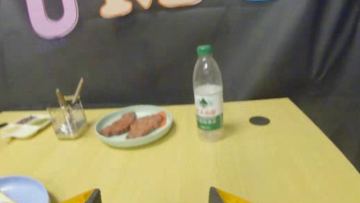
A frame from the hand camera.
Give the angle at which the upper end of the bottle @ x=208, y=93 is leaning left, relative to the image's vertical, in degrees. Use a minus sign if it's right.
3
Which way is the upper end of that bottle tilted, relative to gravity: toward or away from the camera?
away from the camera
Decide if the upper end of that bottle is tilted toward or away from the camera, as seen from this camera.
toward the camera
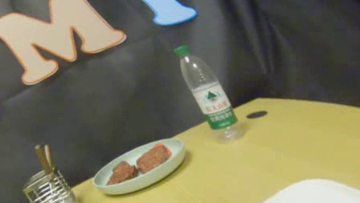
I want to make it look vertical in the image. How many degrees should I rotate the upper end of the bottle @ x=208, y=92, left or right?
turn it 29° right
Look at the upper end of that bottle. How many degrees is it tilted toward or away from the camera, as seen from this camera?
3° away from the camera
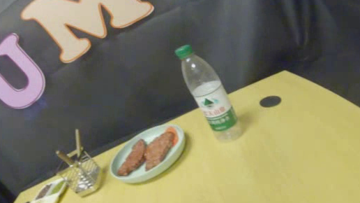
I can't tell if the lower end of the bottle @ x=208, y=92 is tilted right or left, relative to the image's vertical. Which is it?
right
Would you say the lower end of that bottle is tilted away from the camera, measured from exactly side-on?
yes
